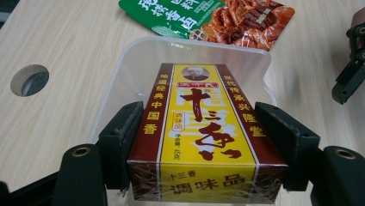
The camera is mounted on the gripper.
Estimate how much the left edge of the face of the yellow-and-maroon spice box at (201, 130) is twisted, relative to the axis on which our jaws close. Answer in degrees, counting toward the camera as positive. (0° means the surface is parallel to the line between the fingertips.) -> 1
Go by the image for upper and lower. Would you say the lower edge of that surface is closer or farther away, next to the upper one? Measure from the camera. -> closer
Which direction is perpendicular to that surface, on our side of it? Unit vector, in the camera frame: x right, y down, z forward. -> (0.03, -0.82, -0.57)
